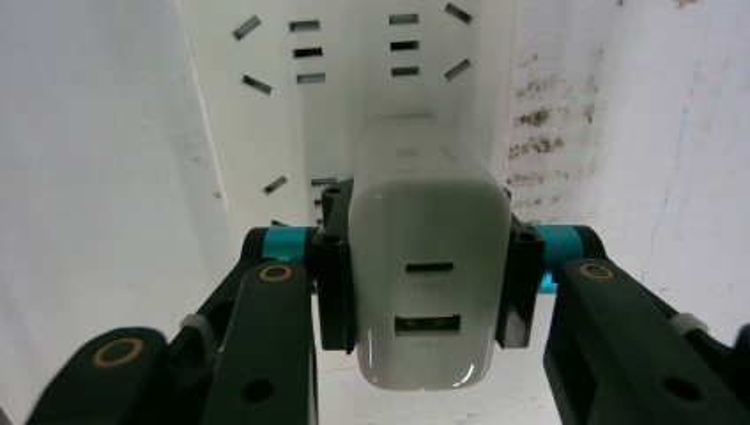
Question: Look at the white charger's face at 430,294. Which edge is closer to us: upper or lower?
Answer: the upper edge

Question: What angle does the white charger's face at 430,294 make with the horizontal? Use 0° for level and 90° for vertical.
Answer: 4°

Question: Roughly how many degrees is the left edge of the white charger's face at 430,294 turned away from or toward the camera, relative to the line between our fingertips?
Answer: 1° toward the camera

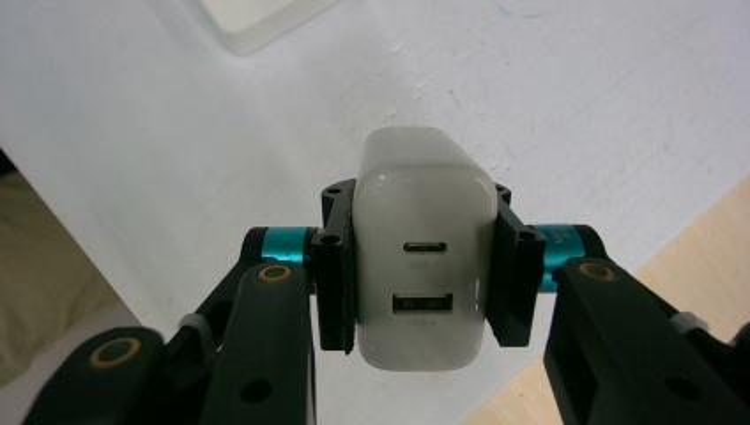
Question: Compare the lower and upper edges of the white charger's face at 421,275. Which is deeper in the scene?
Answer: the lower edge

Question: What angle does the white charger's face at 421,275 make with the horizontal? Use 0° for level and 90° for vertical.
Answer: 18°

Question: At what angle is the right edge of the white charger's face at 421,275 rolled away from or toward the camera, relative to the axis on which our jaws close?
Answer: 1° away from the camera

